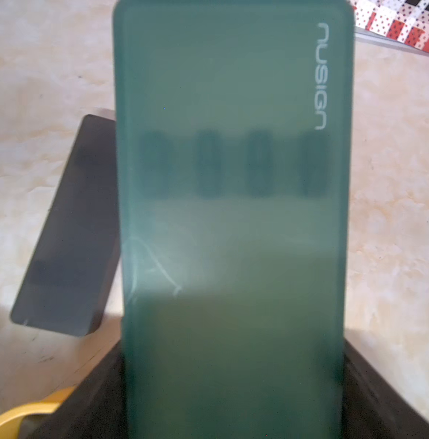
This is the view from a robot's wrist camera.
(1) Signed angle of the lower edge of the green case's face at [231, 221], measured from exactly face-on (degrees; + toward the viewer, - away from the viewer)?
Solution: -6
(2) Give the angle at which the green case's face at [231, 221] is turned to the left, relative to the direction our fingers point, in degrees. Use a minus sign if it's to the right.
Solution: -1
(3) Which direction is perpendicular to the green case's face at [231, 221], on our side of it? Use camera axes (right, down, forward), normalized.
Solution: [-0.04, 0.10, -0.99]
